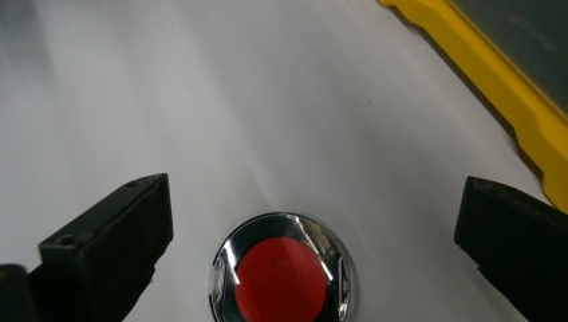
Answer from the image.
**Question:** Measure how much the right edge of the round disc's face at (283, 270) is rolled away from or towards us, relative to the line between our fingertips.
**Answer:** Towards by 2 degrees

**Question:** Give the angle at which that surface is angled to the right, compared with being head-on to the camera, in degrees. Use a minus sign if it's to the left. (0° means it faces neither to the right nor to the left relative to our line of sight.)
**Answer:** -2

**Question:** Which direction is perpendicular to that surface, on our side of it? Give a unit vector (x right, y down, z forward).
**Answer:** [-0.03, -0.31, -0.95]

